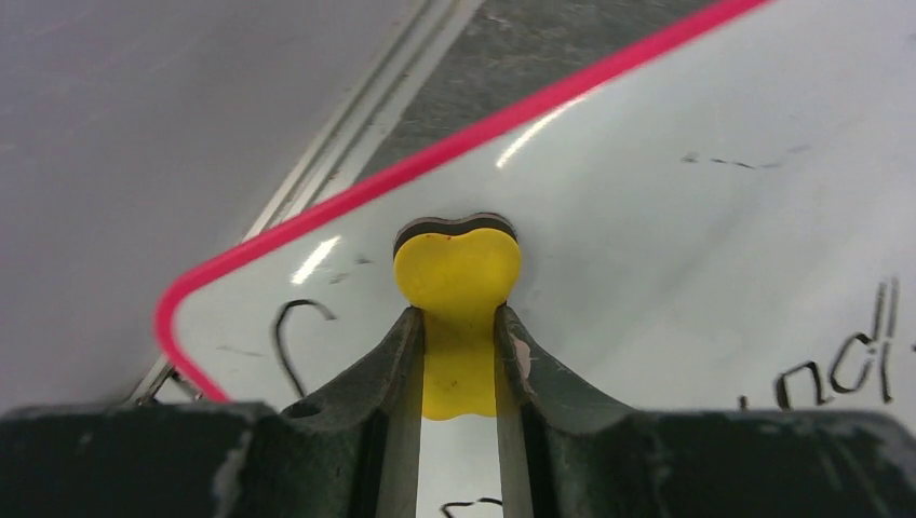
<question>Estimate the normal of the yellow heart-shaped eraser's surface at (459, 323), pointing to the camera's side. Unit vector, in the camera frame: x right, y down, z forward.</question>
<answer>[0.03, 0.31, -0.95]</answer>
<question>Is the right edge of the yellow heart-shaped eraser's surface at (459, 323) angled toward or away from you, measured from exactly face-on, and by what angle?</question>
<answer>Away by 2 degrees</answer>
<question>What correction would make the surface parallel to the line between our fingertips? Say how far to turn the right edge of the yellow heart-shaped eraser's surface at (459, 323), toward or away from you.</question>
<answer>Turn it toward me by 3 degrees</answer>
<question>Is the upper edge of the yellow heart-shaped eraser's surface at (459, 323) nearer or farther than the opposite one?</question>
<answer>Nearer</answer>
